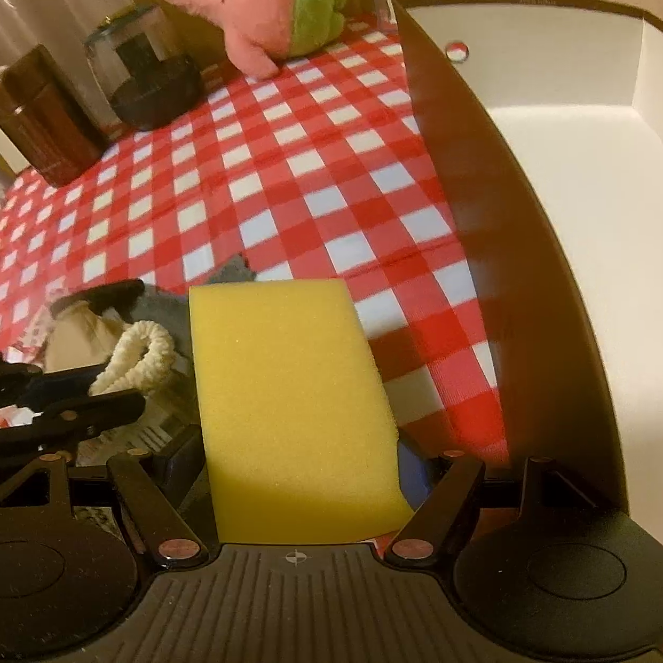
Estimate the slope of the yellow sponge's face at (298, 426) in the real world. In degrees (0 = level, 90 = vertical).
21 degrees

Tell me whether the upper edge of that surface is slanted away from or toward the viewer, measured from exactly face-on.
away

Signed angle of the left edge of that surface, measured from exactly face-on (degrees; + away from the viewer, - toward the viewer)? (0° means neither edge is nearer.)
-4

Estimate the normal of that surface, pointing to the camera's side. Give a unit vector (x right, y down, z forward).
[0.13, -0.54, -0.83]

